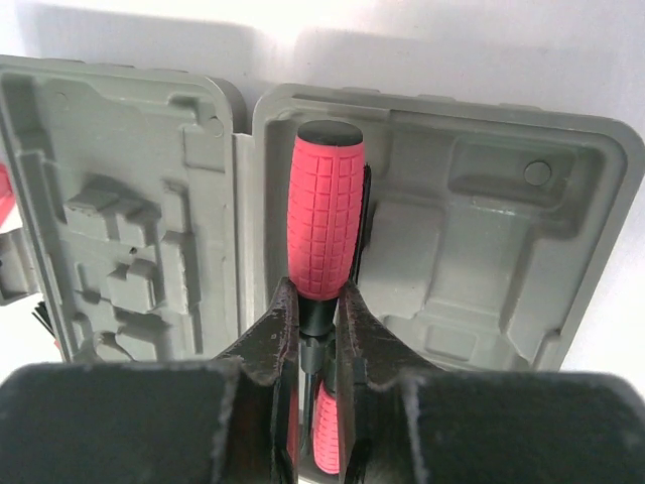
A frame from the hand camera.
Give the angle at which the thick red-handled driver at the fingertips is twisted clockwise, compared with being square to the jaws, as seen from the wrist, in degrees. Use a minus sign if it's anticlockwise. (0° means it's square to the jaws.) 5
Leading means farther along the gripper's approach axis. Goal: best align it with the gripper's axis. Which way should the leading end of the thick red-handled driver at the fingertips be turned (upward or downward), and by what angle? turn it 67° down
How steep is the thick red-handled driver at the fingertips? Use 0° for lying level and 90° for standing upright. 6°
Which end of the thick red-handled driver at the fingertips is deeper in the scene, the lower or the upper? lower
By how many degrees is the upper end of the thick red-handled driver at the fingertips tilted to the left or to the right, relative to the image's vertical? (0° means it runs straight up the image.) 5° right
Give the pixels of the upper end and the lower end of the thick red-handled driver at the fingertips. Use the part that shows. (x=333, y=121) and (x=317, y=300)
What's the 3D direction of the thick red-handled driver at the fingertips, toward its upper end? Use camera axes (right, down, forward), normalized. x=0.08, y=-0.88, z=-0.47
